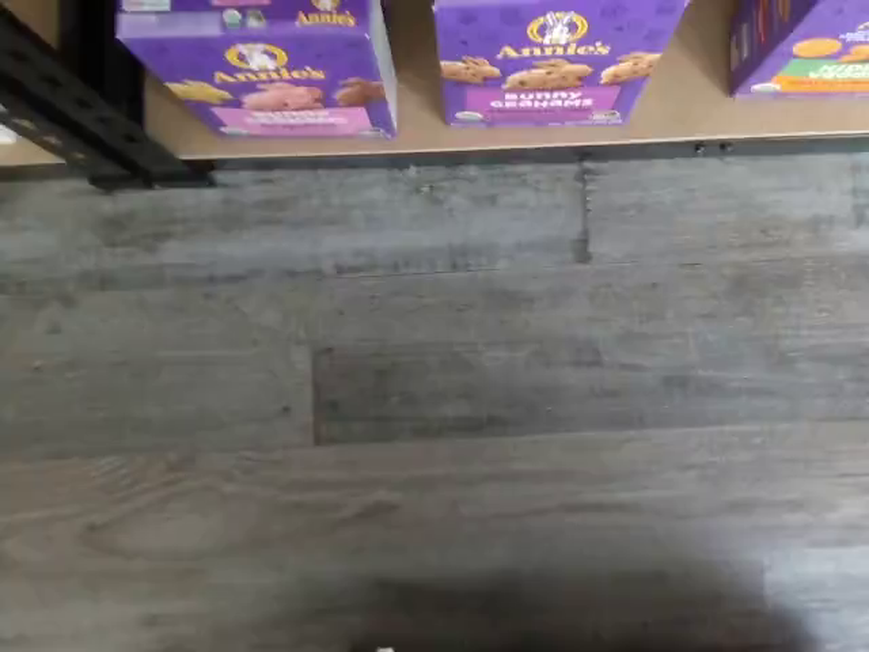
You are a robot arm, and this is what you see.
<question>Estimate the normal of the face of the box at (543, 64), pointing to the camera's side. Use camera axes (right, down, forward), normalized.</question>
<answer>x=0.01, y=1.00, z=-0.09</answer>
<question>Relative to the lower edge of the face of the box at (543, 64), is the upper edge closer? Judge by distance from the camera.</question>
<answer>yes</answer>
